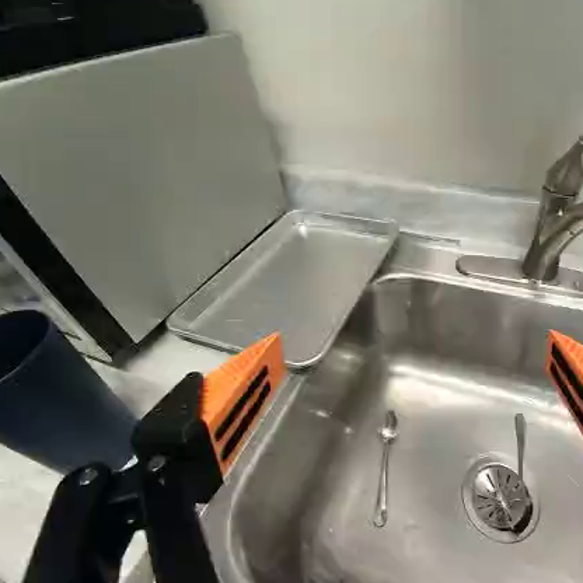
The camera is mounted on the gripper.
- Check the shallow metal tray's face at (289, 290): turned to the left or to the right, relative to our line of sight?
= left
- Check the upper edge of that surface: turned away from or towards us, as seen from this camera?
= away
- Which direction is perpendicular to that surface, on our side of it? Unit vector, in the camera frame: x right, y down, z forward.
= x=-0.25, y=-0.71, z=-0.66
